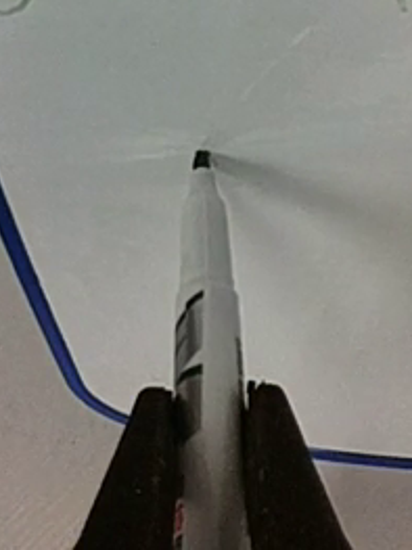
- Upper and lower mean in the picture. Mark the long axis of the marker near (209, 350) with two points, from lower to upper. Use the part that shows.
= (213, 549) and (206, 151)
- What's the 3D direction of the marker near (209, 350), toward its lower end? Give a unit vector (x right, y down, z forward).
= (0.01, 0.67, -0.75)
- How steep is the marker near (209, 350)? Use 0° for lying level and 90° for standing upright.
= 23 degrees
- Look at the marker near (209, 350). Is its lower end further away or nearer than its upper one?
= nearer
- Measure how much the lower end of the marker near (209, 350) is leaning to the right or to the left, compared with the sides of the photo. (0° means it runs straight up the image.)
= 1 degree right
